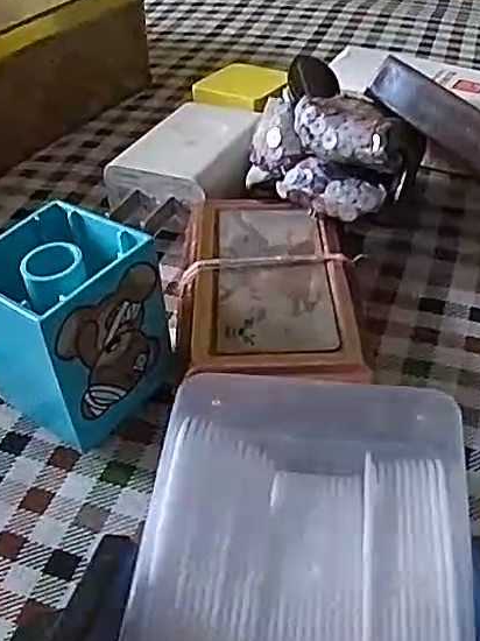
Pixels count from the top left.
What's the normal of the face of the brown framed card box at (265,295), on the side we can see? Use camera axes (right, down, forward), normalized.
[-0.03, -0.77, -0.64]
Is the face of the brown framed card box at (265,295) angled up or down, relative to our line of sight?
up
